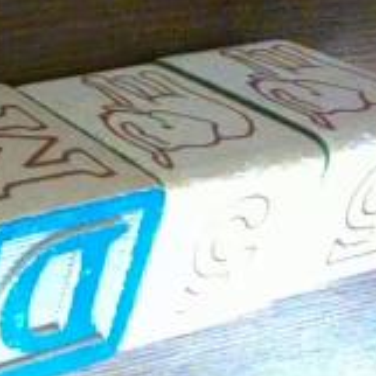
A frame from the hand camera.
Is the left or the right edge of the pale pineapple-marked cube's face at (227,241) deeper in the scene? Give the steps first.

Normal (right, down, forward): (0.73, 0.48, -0.48)
Result: Right

